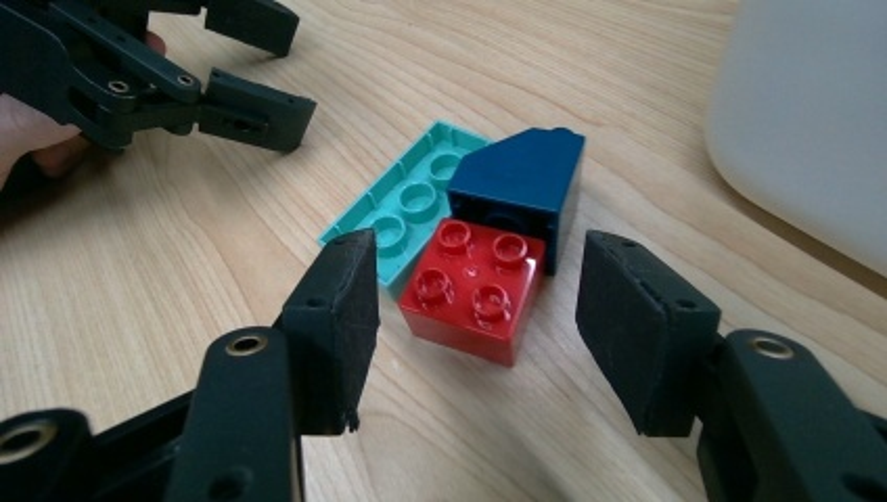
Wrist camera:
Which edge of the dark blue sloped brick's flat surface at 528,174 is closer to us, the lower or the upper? lower
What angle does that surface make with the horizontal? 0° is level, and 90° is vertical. 4°
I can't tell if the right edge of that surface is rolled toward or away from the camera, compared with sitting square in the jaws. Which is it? toward
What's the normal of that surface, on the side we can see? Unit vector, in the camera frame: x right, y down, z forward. x=-0.13, y=-0.60, z=-0.79
